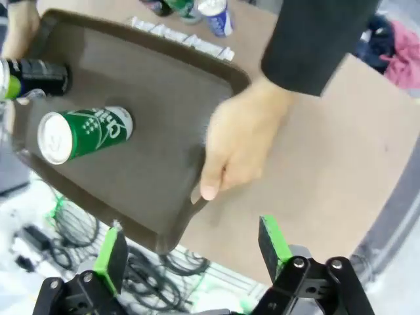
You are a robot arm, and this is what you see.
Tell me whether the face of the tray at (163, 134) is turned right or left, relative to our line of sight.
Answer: Left.
